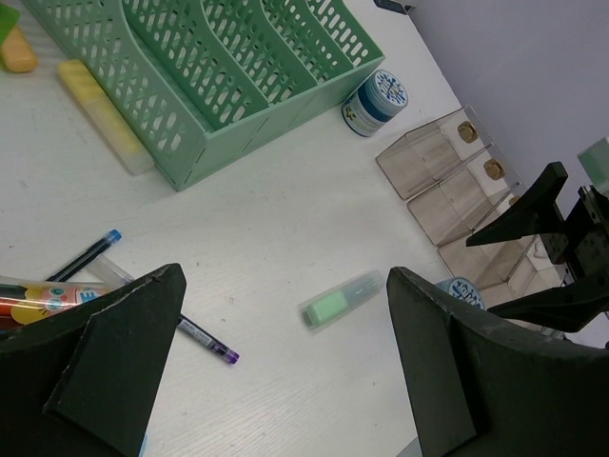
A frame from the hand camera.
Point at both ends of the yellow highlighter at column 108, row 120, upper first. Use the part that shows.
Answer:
column 65, row 61 and column 145, row 172
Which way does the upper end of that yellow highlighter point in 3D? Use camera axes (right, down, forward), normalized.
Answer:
[-0.57, -0.82, -0.10]
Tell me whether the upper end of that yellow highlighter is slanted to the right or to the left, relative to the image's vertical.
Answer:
To the left.
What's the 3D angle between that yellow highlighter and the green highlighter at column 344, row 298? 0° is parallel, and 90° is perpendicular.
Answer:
72 degrees.
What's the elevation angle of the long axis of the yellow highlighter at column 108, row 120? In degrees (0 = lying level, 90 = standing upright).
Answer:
6 degrees.
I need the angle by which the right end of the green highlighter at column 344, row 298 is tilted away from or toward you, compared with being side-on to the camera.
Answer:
Away from me by 47 degrees.
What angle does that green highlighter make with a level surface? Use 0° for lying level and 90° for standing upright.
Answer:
5 degrees.
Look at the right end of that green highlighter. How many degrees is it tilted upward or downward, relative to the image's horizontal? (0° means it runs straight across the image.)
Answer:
Upward by 27 degrees.
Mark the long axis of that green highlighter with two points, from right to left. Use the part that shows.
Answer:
column 383, row 277 and column 304, row 318
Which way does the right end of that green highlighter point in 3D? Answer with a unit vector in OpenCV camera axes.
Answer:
[0.69, -0.19, 0.70]
